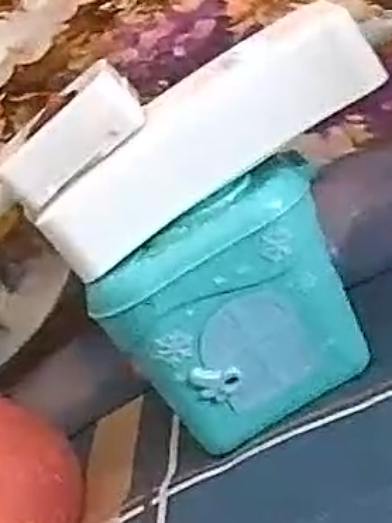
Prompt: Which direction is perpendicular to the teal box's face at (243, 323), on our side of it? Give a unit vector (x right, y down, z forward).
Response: [0.13, 0.35, -0.93]

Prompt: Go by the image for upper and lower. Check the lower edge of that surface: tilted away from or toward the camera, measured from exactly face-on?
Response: away from the camera

